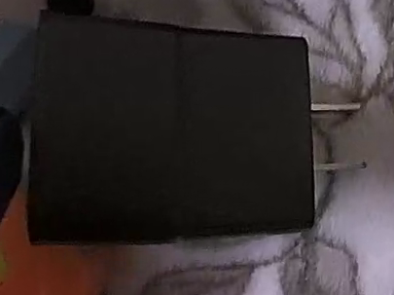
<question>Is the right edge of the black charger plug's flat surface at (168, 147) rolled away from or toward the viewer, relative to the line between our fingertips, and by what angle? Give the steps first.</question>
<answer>Normal (right, down, forward): x=0.21, y=-0.07, z=-0.98
Line between the fingertips: x=1.00, y=0.01, z=-0.03
Result: 13° away from the viewer</answer>
